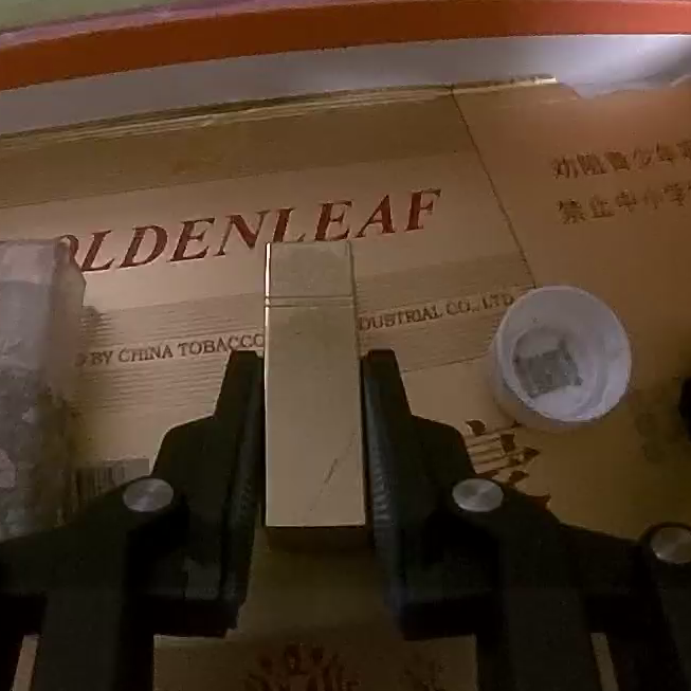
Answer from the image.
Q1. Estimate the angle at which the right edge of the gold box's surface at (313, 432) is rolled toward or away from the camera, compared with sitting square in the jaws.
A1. 2 degrees toward

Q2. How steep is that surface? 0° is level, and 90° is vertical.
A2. 3 degrees

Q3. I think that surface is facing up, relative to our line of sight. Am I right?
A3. yes

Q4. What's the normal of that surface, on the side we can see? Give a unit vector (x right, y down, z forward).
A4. x=0.02, y=-0.39, z=-0.92

